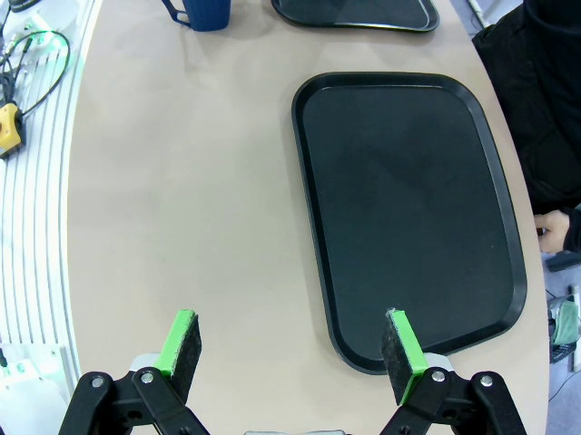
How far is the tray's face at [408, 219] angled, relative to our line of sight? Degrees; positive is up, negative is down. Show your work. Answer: Normal (right, down, forward): x=0.09, y=-0.21, z=-0.97
Result: 13
